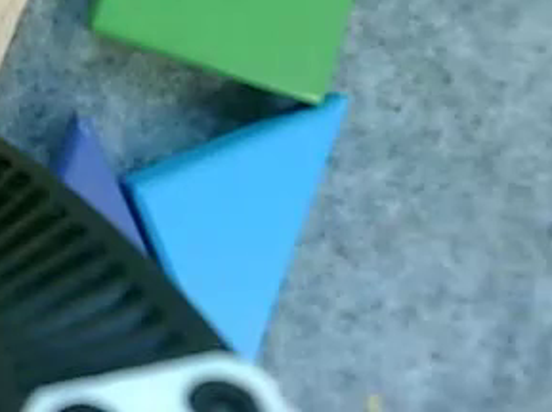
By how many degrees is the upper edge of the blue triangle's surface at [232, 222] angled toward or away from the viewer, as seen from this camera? 13° toward the viewer
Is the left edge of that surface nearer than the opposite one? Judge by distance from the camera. Yes
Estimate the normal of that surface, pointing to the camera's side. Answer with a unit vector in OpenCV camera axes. (0.37, 0.19, -0.91)
